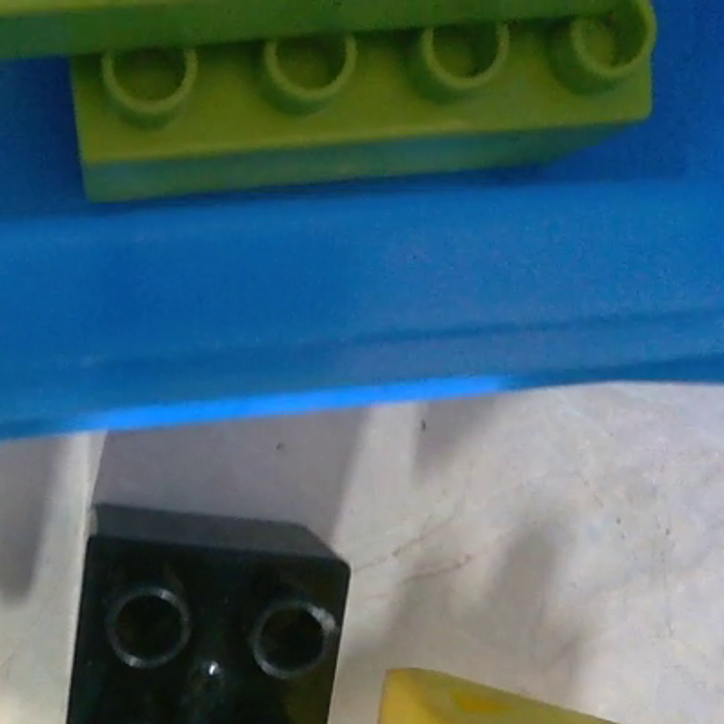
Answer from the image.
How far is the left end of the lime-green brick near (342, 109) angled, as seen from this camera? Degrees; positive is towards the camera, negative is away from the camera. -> 21
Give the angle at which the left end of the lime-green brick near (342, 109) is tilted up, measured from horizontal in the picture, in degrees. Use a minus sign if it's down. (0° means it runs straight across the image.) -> -5
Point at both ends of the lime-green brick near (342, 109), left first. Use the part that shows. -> (78, 133) and (654, 82)
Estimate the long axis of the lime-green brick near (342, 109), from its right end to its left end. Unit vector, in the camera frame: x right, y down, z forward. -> [-0.94, 0.10, -0.33]
